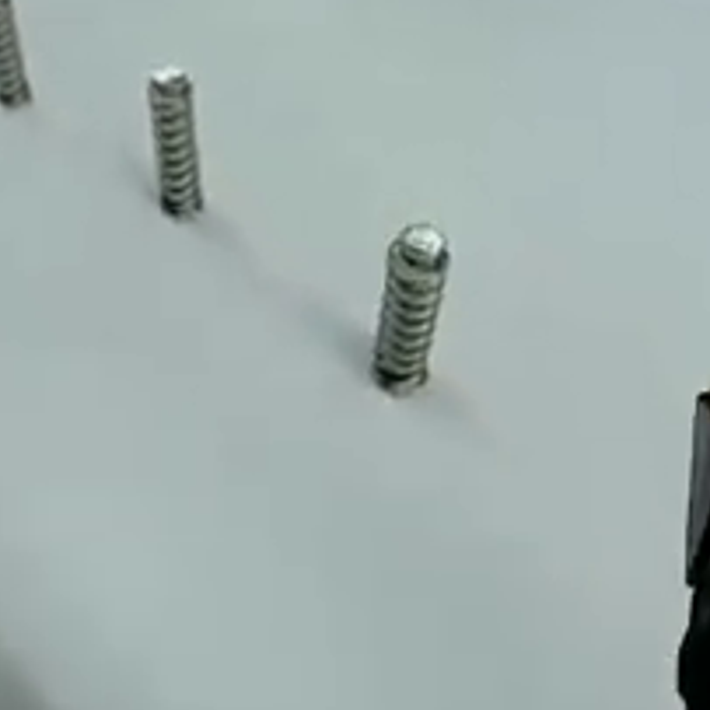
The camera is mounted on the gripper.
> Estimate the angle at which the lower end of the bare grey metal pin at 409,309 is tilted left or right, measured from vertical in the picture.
10° left
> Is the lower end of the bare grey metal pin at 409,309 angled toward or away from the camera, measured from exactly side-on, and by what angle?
48° away
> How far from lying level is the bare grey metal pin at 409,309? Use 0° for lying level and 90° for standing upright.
90°
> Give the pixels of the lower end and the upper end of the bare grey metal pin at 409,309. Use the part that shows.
394,393 and 423,224
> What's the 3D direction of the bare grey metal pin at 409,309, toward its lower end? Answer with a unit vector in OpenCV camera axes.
x=-0.06, y=0.62, z=0.78
